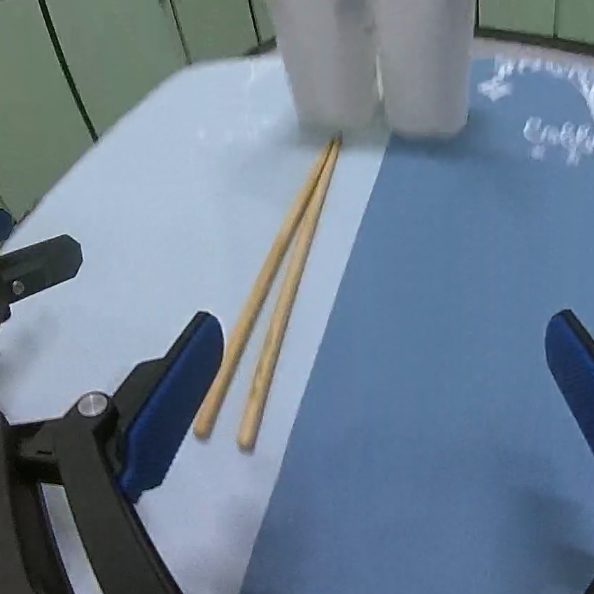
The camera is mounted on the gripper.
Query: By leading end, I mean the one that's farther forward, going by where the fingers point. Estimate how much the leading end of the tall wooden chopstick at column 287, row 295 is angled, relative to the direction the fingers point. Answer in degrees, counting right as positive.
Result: 7
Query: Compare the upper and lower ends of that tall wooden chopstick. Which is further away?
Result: Upper
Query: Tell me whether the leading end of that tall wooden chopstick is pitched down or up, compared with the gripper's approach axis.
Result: Up
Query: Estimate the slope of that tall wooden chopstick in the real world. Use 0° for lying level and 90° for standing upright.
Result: 1°
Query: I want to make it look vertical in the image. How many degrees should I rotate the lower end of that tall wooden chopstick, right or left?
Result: Turn it right by 17°
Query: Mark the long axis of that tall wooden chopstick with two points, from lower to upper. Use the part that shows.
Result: column 242, row 450 and column 338, row 140
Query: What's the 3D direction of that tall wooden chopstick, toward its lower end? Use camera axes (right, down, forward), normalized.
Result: (-0.24, 0.80, -0.55)
